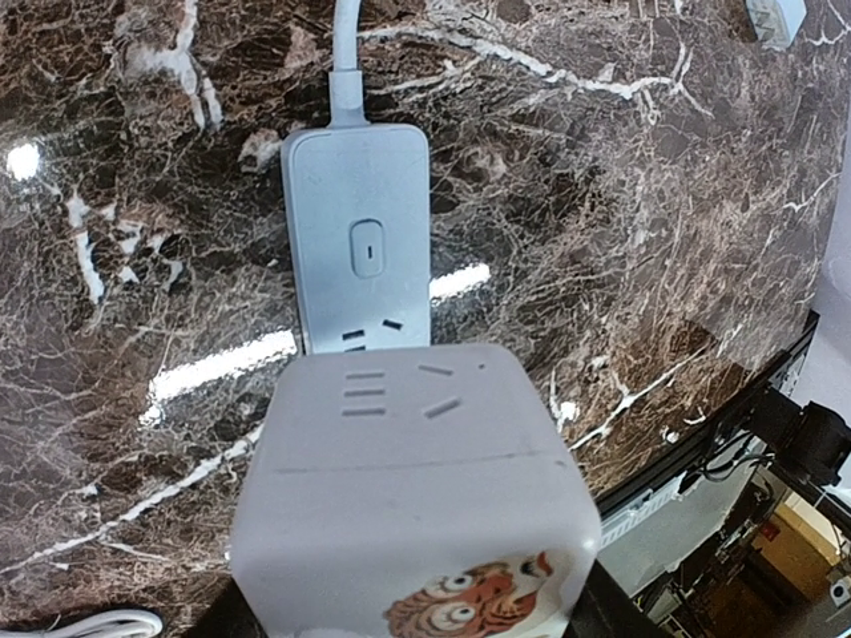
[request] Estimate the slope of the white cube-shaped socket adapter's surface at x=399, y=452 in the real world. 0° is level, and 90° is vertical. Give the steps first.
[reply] Normal (right, down, forward): x=-0.03, y=-0.91, z=-0.41
Up: x=0.43, y=0.44, z=-0.79
Result: 85 degrees
